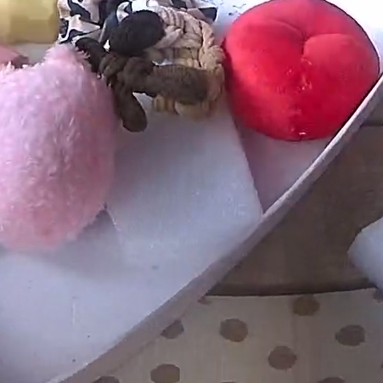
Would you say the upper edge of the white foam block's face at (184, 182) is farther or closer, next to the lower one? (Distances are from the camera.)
farther
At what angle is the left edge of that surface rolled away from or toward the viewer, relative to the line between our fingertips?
3° toward the viewer
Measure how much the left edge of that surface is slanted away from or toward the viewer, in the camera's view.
4° toward the viewer
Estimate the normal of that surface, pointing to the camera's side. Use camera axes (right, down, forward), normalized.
x=0.07, y=-0.51, z=-0.86
